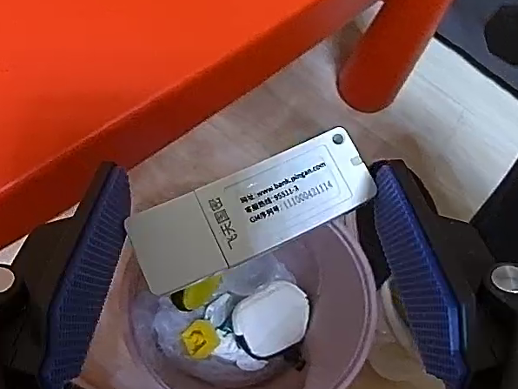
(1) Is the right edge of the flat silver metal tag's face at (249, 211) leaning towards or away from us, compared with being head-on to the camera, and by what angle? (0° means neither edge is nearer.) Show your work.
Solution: Normal (right, down, forward): [0.12, -0.16, -0.98]
Result: 6° away
